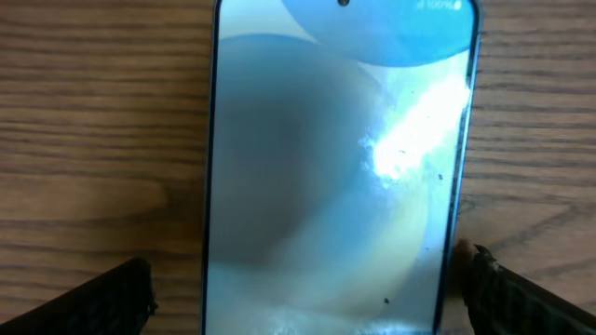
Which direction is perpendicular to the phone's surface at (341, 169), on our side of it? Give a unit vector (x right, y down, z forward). [-0.07, 0.11, -0.99]
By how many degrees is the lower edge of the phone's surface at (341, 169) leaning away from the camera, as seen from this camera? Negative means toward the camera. 7
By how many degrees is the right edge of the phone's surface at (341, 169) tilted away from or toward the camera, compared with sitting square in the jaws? 4° toward the camera
